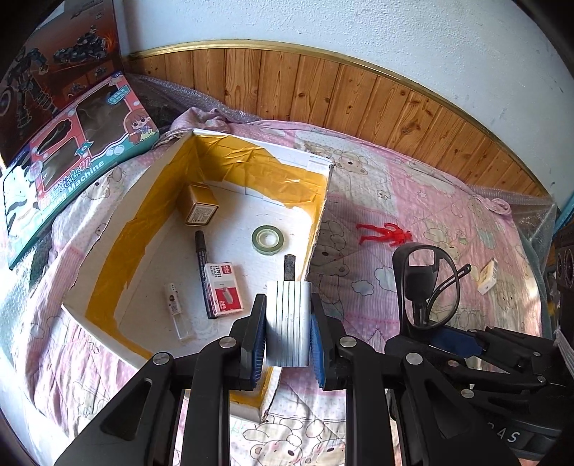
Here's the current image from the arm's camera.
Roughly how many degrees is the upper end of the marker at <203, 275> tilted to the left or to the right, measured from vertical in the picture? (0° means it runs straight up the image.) Left by 7 deg.
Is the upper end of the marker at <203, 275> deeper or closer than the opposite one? Deeper.
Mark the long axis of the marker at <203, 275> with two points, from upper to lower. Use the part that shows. <199, 230> and <210, 319>
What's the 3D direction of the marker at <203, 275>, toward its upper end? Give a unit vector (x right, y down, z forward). [-0.27, -0.83, 0.50]
